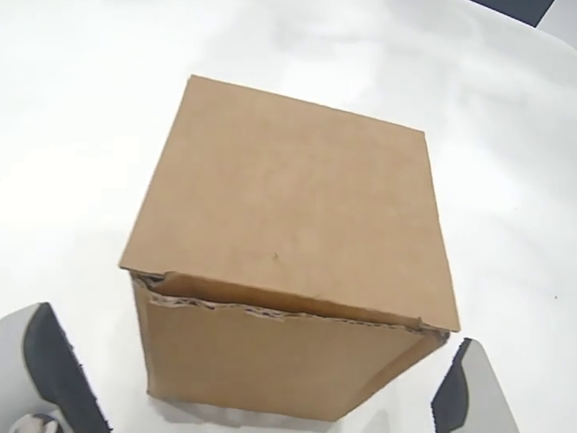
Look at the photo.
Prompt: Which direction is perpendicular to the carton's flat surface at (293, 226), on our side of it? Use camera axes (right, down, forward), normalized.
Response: (0.18, -0.70, -0.69)

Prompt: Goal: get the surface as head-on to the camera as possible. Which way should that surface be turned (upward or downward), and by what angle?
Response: turn it 44 deg downward

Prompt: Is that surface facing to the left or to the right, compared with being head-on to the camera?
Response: to the right

